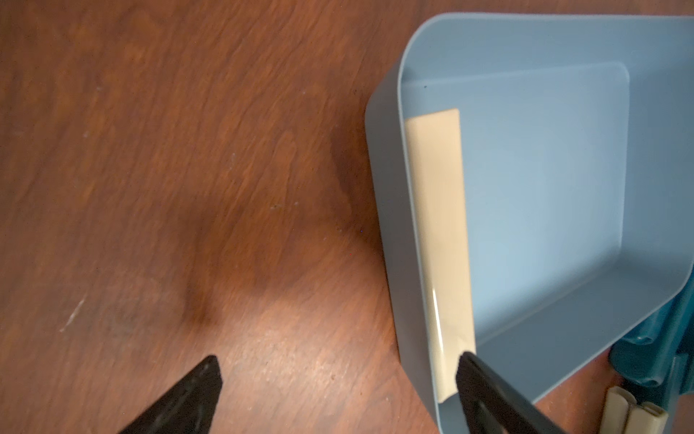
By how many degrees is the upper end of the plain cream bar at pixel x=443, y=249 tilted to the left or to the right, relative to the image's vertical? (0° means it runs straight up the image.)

4 degrees to the left.

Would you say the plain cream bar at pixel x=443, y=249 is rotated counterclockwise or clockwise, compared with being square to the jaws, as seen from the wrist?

Counterclockwise.

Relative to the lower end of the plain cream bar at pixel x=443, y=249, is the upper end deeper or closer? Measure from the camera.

Closer.

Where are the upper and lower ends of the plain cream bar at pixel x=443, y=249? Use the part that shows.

x=433, y=113 and x=455, y=405

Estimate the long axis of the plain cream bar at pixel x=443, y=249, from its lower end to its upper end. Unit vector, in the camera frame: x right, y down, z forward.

[-0.18, -0.95, -0.25]

